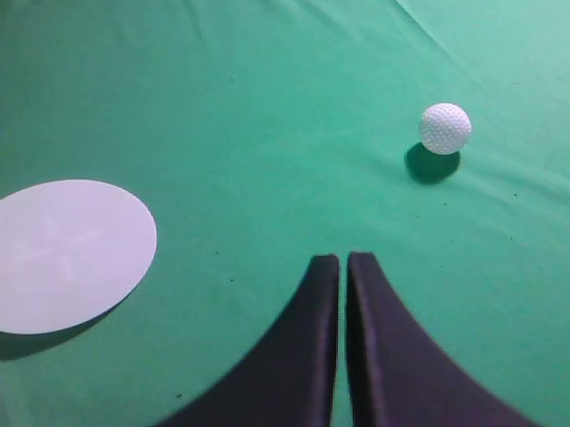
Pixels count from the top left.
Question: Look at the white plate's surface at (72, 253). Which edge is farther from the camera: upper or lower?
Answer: The upper edge.

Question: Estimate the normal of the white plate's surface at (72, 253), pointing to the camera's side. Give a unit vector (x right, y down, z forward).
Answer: (0.04, -0.64, -0.77)

